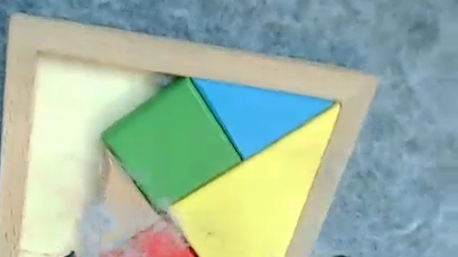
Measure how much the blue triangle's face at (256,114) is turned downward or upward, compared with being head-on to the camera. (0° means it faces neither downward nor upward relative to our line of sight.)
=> 14° downward
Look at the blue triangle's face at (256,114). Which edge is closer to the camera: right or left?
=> the left edge
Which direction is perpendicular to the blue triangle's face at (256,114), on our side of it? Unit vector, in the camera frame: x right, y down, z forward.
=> (0.21, 0.26, -0.94)
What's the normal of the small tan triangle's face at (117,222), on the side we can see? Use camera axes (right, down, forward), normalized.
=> (-0.12, 0.09, -0.99)
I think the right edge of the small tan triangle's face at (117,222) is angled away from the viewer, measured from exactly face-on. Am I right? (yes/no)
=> no
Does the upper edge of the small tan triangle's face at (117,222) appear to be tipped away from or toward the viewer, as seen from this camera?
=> toward the viewer
